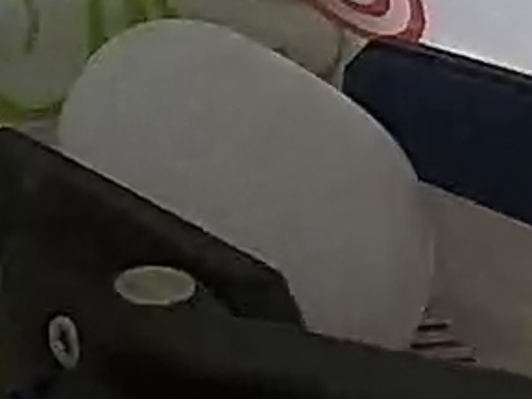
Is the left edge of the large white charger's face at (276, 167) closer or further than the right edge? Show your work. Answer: Normal (right, down, forward): x=0.43, y=-0.47, z=-0.77
Result: Closer.
